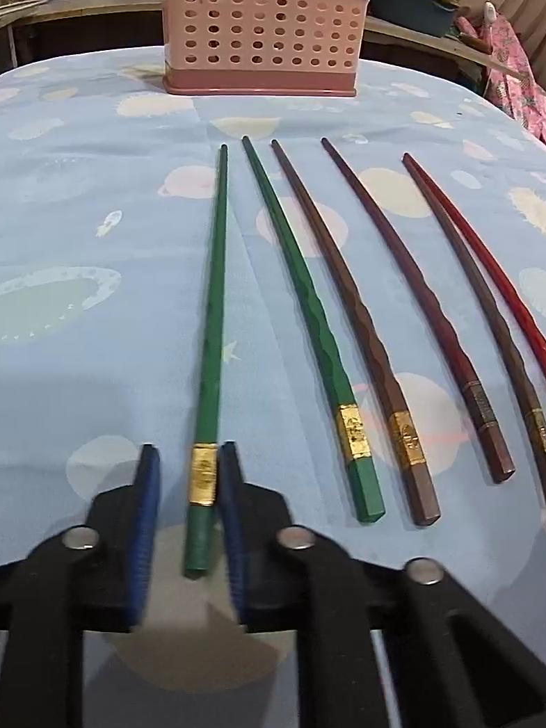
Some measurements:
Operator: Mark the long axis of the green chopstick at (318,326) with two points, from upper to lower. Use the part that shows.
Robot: (243,137) and (373,521)
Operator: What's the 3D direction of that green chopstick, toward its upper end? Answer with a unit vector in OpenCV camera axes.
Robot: [-0.19, -0.81, 0.55]
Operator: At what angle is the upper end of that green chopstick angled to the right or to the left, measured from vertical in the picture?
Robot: Left by 19 degrees
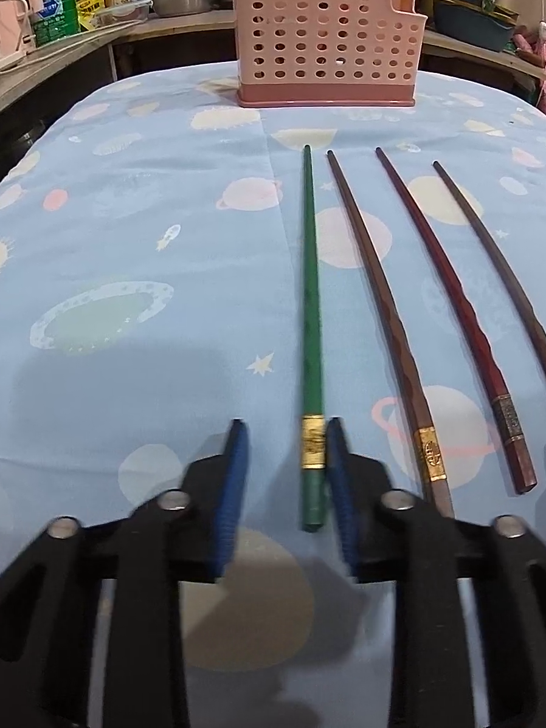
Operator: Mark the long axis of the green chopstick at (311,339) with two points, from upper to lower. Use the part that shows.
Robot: (306,146) and (312,532)
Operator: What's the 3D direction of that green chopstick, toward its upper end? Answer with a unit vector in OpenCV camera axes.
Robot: [0.05, -0.86, 0.50]
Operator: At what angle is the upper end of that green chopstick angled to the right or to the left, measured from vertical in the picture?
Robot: Left by 1 degree
